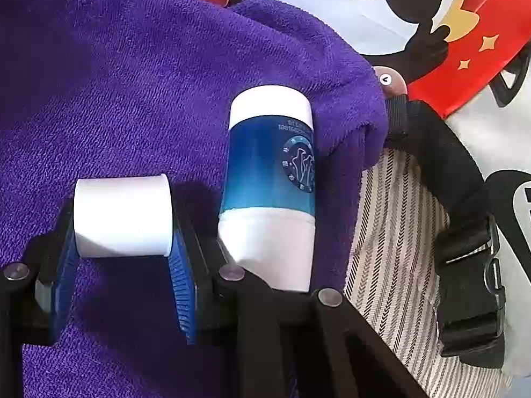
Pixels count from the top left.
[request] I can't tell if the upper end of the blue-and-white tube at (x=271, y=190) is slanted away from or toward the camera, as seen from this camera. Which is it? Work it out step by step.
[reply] Ends: upper (x=260, y=86); lower (x=271, y=294)
Axis, lower to upper (right, down, forward): x=-0.06, y=-0.95, z=0.30
Result: away from the camera
